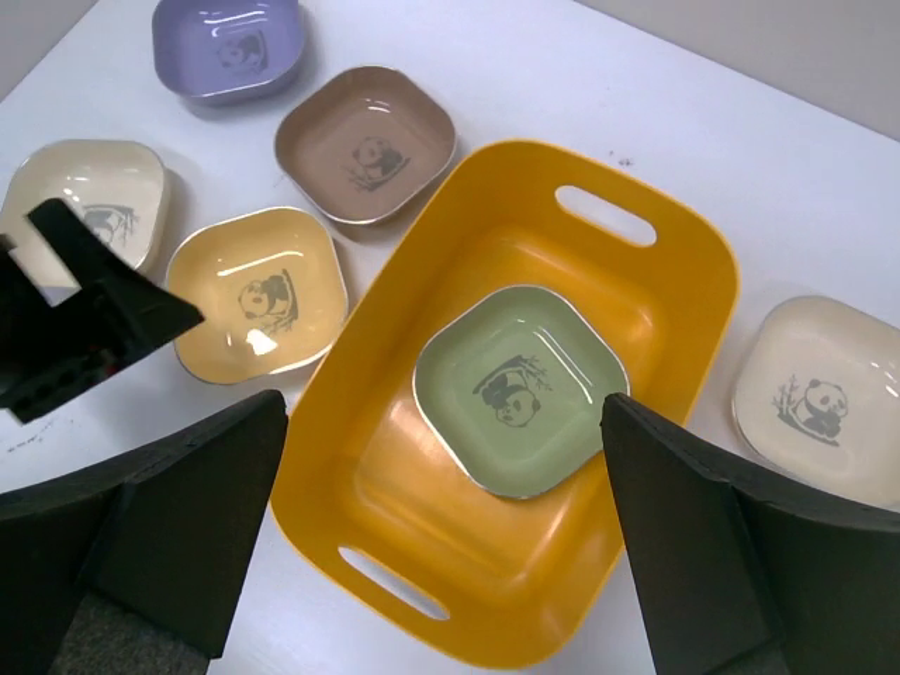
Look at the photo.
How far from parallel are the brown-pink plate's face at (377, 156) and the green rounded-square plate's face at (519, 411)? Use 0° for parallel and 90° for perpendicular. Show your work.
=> Normal (right, down, forward): (-0.07, -0.25, -0.97)
Other normal: (-0.09, -0.30, -0.95)
Result: 3°
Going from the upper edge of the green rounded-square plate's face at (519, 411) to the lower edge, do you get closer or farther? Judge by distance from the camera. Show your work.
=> Normal (right, down, forward): (-0.09, -0.30, -0.95)
Result: closer
